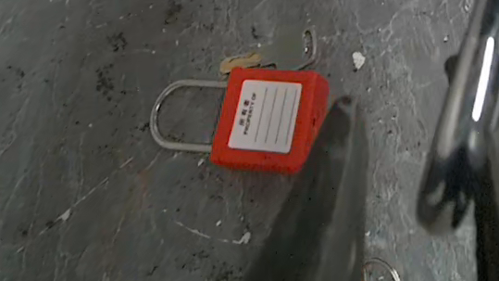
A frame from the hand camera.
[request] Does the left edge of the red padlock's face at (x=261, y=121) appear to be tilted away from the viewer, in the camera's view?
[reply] yes
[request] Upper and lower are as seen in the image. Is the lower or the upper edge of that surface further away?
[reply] upper
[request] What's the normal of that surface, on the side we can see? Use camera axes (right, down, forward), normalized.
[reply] (-0.40, -0.20, -0.89)
